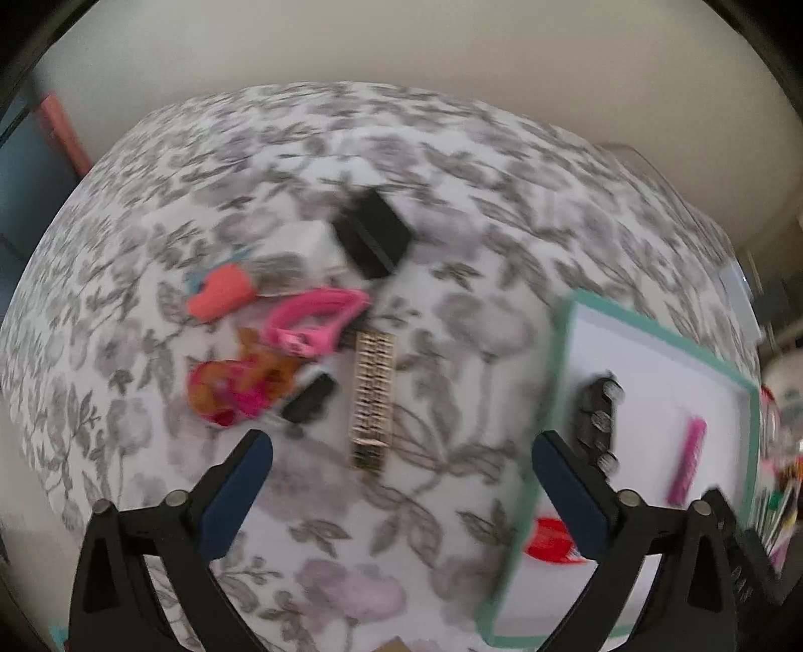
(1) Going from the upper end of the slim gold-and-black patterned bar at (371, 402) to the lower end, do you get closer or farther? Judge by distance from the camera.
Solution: closer
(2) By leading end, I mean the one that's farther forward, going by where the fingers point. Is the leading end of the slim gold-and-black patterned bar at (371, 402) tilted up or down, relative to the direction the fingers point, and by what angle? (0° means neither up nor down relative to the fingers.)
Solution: 54° up
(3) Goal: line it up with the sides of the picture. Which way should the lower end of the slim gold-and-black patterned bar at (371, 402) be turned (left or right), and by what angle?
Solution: turn it 1° right
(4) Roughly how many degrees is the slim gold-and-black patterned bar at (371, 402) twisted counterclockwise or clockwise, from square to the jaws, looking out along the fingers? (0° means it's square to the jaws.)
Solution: 0°
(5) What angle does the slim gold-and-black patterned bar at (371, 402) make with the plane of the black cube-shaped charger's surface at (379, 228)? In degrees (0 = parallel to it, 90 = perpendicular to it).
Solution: 16°
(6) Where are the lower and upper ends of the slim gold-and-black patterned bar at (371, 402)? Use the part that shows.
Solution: (370, 474) and (373, 331)
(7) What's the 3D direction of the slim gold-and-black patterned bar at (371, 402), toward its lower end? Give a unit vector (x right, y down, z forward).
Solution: (0.00, 0.91, -0.40)
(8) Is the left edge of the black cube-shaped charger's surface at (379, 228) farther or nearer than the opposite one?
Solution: nearer
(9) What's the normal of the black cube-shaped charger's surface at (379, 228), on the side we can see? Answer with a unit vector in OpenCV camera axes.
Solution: (0.72, -0.01, -0.69)
